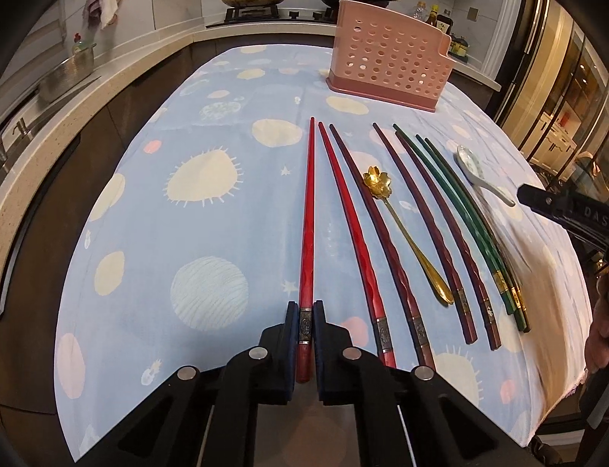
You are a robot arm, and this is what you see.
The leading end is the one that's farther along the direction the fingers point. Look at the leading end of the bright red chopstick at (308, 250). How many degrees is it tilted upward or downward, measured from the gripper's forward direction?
43 degrees up
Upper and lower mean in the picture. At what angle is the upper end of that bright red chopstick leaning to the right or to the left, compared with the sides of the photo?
2 degrees right
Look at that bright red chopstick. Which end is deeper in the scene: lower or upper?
Upper
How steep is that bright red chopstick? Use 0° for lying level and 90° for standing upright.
1 degree
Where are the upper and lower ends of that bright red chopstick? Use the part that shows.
(311, 117) and (303, 383)
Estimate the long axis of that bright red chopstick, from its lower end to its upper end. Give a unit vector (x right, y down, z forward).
[0.04, -0.82, 0.57]
